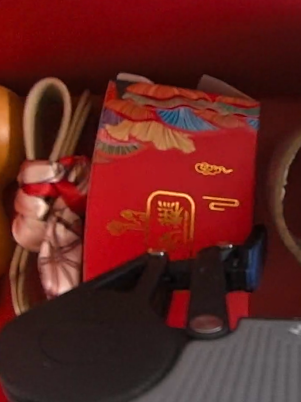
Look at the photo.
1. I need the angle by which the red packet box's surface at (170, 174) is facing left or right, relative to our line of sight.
right by 3°
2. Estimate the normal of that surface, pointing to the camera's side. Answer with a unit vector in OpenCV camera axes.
(-0.01, -0.01, -1.00)
